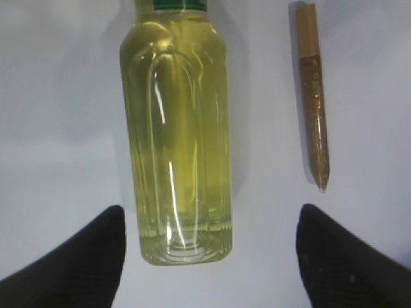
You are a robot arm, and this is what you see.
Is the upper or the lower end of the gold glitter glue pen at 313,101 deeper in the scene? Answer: the lower end
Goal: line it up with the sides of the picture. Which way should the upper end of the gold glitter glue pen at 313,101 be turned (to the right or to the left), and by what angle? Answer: turn it 6° to the right
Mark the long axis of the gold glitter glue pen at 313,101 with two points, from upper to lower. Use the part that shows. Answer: 304,5 and 322,192
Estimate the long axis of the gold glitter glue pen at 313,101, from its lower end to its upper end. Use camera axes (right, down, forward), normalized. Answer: [-0.19, -0.93, -0.30]
